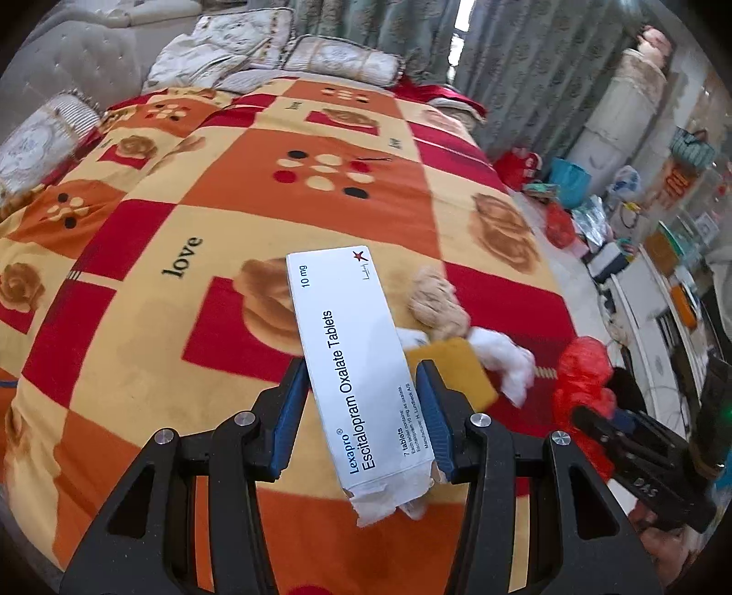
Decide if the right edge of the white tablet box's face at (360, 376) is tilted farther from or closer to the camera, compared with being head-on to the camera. Farther from the camera.
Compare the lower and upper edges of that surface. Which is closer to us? The lower edge.
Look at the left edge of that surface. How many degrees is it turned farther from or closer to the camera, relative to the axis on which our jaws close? 12 deg closer to the camera.
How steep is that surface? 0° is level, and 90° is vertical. 6 deg.
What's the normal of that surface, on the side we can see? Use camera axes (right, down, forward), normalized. (0.24, -0.48, -0.84)
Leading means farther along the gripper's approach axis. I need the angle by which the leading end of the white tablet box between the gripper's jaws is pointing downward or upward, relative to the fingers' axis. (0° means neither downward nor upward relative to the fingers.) 49 deg upward.
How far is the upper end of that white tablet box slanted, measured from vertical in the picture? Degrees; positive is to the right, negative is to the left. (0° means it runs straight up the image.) -15
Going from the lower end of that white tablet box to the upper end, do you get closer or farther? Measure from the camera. Farther.
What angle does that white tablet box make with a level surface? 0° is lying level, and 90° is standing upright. 5 deg.
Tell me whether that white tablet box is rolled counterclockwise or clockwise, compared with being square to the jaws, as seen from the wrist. Counterclockwise.
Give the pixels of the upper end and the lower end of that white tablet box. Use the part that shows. (327, 244) and (401, 516)
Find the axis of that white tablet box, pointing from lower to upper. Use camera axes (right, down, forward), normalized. (-0.26, -0.87, 0.42)
